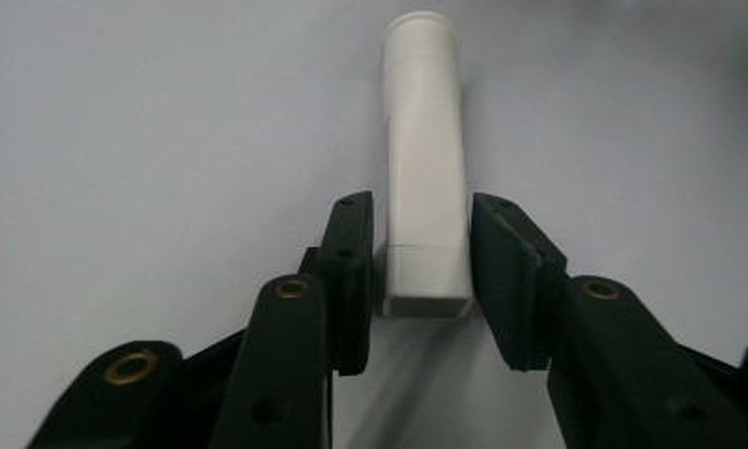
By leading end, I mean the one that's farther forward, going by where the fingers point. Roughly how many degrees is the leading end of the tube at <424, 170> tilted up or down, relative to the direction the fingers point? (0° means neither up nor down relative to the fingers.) 51° up.
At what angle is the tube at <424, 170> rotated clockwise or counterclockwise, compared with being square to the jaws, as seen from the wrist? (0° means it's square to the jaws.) 1° counterclockwise.
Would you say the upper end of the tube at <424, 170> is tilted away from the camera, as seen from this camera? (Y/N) Y
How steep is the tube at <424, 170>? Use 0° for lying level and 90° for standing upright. 8°.
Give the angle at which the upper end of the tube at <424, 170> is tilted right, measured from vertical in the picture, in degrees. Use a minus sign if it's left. -3
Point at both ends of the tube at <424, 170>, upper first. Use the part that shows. <416, 12> and <432, 315>
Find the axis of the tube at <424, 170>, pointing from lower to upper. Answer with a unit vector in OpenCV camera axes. [0.00, -0.93, 0.37]
